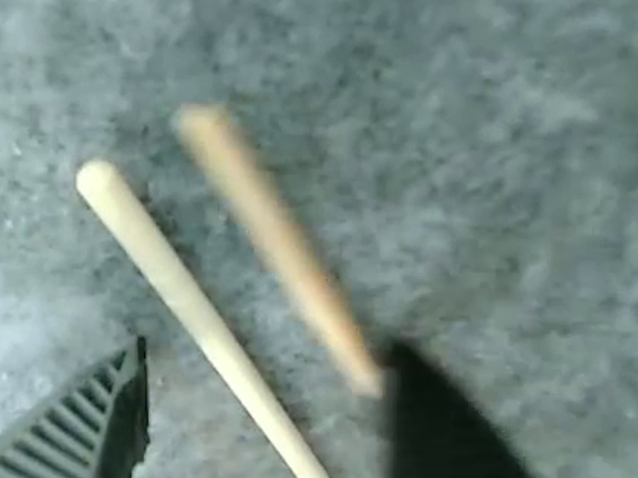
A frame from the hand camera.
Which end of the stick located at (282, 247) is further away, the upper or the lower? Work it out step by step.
Ends: upper (188, 105); lower (380, 394)
Axis, lower to upper (right, down, forward): [-0.40, -0.66, -0.64]
Result: Lower.
